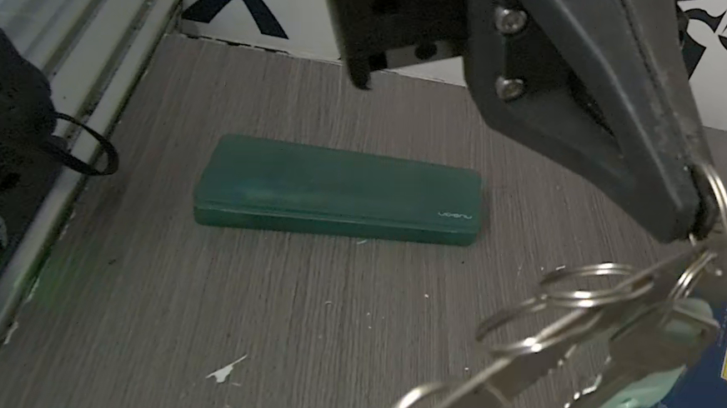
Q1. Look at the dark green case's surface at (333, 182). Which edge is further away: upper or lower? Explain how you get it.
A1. Normal (right, down, forward): [0.11, -0.60, -0.79]
Result: The upper edge

